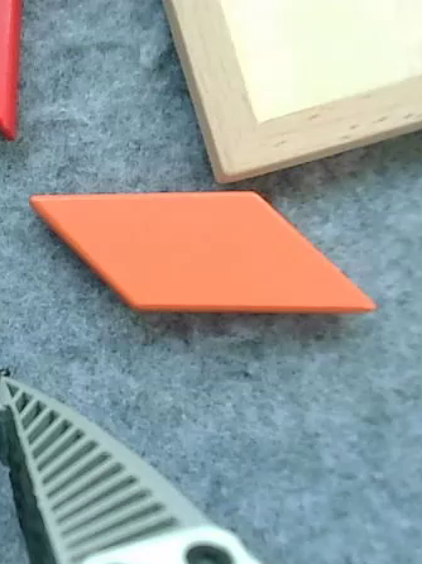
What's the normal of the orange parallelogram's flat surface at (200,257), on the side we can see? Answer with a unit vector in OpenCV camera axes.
(0.15, -0.10, -0.98)
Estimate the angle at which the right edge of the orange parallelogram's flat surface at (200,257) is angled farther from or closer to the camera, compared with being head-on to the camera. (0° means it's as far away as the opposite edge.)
8 degrees farther
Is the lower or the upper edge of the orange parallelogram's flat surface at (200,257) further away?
upper
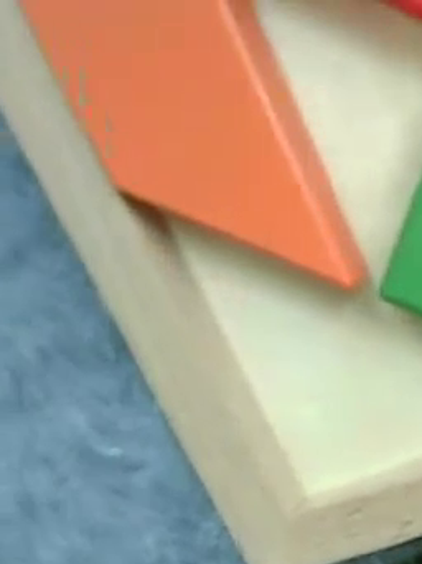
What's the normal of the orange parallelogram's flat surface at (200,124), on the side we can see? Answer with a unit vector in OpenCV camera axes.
(-0.48, 0.17, -0.86)
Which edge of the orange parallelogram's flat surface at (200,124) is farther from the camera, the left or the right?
left
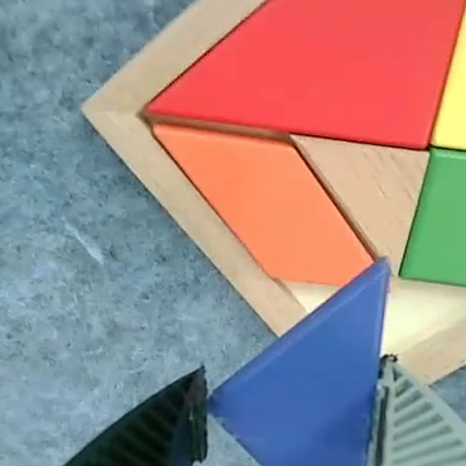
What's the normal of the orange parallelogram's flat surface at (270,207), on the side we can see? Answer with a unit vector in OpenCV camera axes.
(-0.07, 0.36, -0.93)
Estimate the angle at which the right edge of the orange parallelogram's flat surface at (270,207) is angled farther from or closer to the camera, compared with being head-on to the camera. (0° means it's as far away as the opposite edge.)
1 degree closer
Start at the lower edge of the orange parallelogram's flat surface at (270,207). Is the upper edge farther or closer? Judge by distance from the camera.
closer
